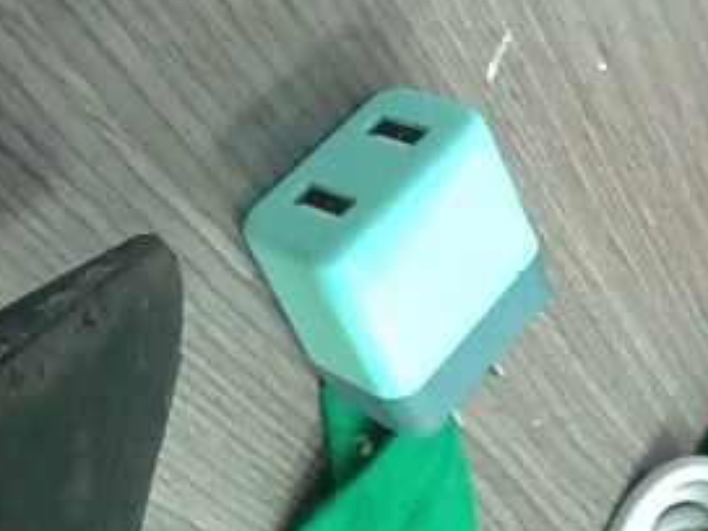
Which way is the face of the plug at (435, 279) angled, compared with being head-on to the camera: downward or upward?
down

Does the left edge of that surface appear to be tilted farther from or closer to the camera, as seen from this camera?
closer

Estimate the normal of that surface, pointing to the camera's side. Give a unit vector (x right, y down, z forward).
[0.62, 0.27, -0.73]

